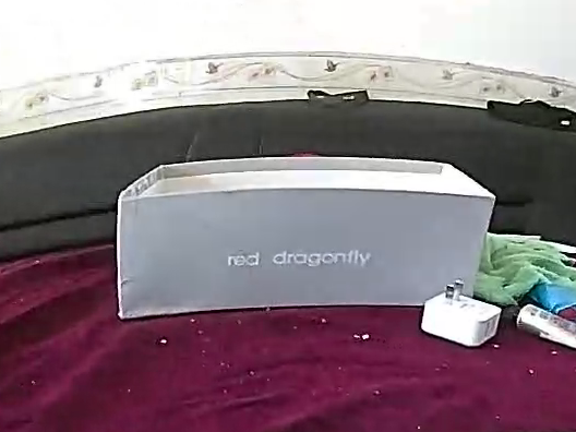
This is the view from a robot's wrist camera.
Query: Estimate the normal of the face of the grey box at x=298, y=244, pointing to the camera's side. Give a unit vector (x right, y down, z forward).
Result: x=0.00, y=0.20, z=-0.98
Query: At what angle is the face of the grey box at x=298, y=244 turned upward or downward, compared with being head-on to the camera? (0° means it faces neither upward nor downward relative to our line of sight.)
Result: Downward by 14°.
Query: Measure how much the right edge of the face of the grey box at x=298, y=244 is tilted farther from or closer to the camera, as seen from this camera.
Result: Farther from the camera by 1°.
